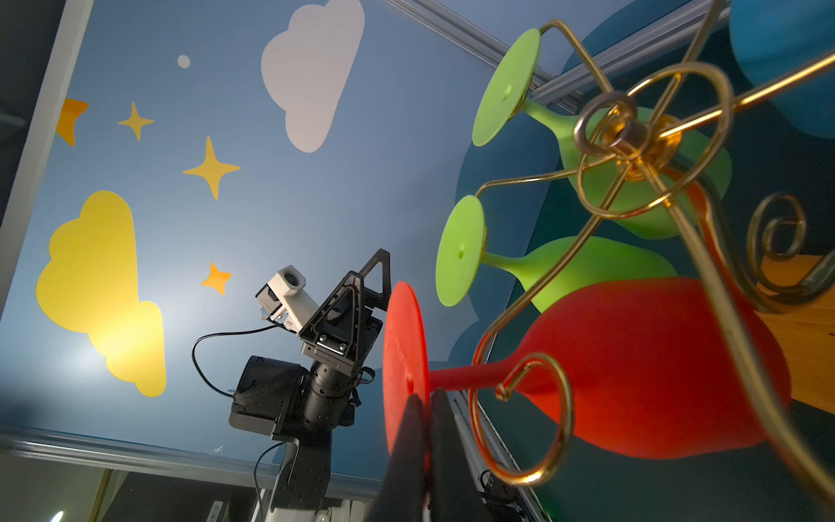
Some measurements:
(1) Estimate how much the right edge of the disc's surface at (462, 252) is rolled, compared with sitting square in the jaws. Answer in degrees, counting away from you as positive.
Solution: -71
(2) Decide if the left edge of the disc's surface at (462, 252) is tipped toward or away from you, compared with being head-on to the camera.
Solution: Away from me.
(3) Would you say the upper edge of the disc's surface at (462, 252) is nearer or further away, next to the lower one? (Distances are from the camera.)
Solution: Further away.
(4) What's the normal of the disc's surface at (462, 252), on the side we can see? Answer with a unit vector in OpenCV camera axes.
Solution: x=-0.95, y=-0.21, z=-0.25
